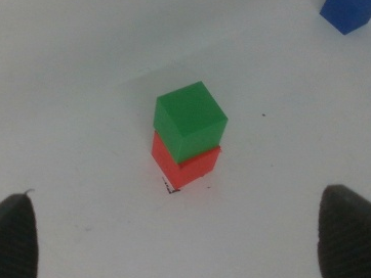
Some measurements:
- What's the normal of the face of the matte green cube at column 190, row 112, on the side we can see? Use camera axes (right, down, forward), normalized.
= (0.09, -0.50, -0.86)
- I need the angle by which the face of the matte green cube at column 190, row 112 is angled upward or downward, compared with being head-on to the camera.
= 33 degrees upward
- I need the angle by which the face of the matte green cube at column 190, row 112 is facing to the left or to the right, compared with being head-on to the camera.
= 7 degrees to the right
